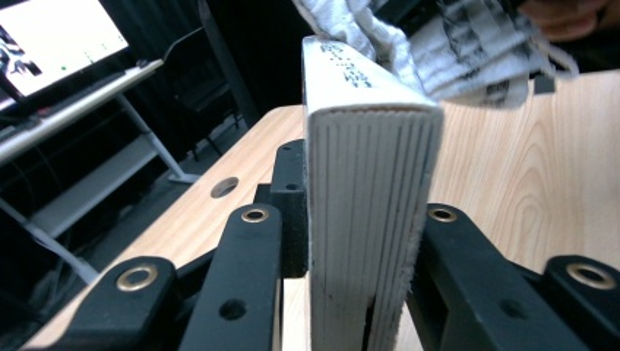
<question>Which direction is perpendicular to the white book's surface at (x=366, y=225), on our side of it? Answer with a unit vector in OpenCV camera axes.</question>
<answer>[-0.02, 0.45, -0.89]</answer>
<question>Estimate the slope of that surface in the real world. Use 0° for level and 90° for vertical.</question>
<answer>82 degrees</answer>
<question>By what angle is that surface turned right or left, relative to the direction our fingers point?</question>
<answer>1 degree left</answer>
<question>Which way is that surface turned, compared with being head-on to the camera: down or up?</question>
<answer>down</answer>
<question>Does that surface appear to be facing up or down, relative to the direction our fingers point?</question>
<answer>down</answer>
